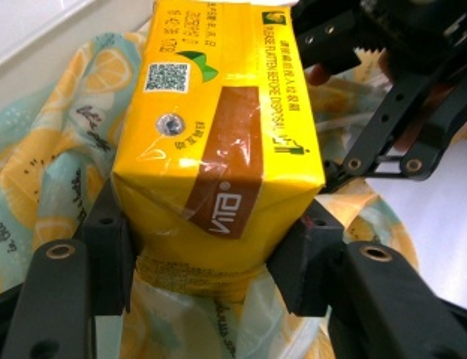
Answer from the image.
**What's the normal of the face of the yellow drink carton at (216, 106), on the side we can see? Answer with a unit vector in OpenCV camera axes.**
(0.15, -0.46, -0.87)

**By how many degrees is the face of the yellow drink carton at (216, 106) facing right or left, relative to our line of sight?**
right by 7 degrees

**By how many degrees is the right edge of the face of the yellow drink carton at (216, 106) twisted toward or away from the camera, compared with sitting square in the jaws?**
toward by 2 degrees

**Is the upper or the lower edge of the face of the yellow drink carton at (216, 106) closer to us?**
lower

